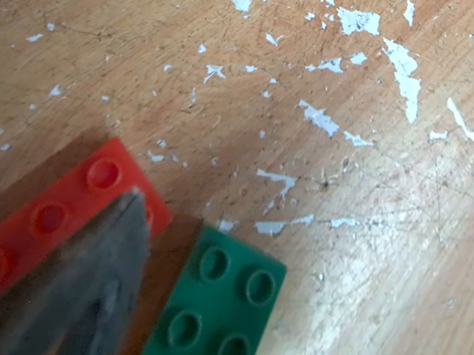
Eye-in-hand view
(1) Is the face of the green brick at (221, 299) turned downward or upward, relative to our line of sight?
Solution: Down.
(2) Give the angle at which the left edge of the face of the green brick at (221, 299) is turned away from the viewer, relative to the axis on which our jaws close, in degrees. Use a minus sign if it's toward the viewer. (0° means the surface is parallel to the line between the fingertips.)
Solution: -16
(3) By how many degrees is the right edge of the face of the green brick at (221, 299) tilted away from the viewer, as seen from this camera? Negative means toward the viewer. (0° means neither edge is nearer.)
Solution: 1
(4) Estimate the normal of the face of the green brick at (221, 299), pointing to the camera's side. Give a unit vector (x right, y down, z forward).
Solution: (0.04, 0.08, -1.00)
